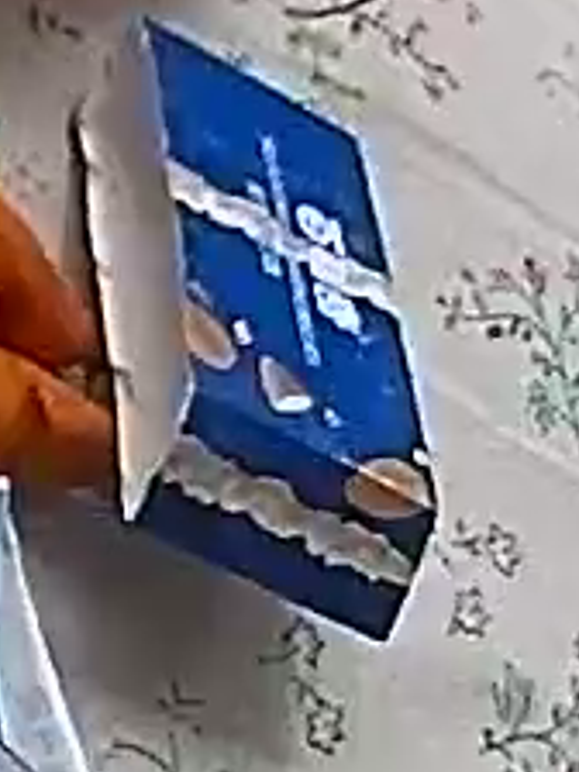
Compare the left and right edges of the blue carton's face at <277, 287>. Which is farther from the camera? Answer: Right.
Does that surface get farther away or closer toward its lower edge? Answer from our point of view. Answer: Closer.
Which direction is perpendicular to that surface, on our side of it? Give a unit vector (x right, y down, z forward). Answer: x=0.67, y=-0.55, z=-0.50
